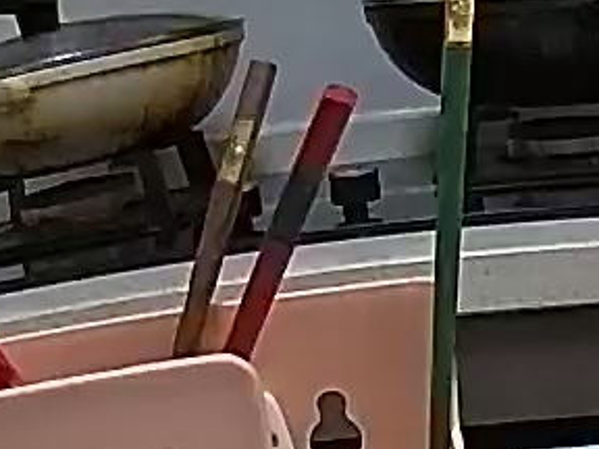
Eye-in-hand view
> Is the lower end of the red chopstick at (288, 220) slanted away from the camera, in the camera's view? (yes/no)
yes
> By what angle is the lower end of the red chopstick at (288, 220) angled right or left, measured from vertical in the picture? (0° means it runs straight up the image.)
22 degrees left
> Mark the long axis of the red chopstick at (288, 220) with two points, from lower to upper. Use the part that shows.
(236, 356) and (343, 86)
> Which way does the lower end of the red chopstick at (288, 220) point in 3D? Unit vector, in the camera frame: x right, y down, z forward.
[-0.32, 0.84, 0.45]
